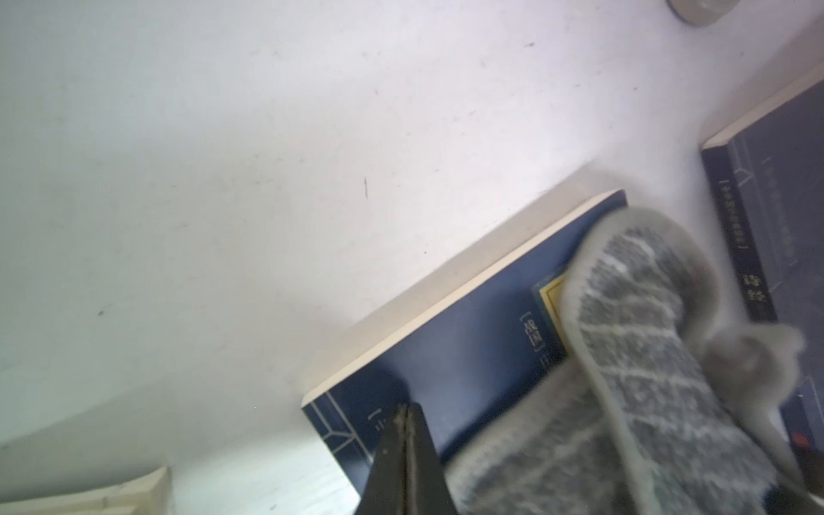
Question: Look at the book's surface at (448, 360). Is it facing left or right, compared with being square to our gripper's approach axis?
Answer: Right

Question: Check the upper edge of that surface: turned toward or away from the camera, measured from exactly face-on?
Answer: Toward

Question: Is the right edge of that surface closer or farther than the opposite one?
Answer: Farther

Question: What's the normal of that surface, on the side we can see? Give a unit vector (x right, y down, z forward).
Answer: [0.26, 0.12, -0.96]

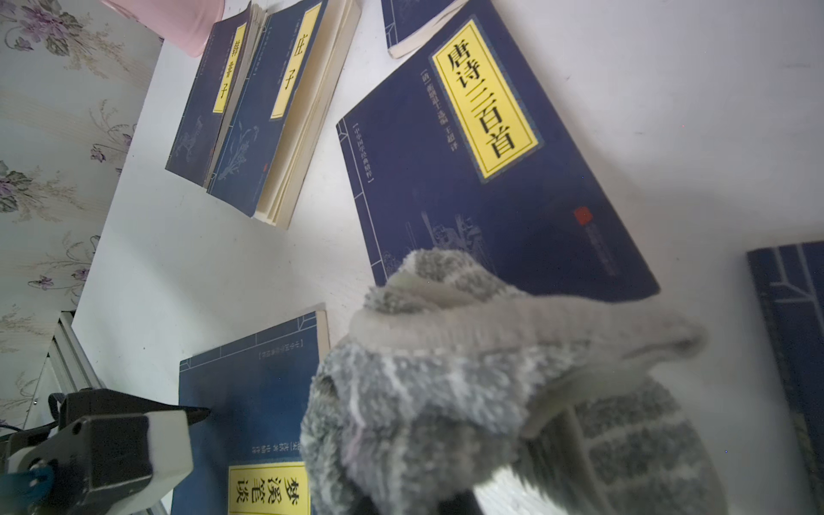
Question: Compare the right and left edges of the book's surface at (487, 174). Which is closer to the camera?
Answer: Right

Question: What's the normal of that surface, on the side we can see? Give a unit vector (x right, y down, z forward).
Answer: [-0.49, -0.16, -0.85]

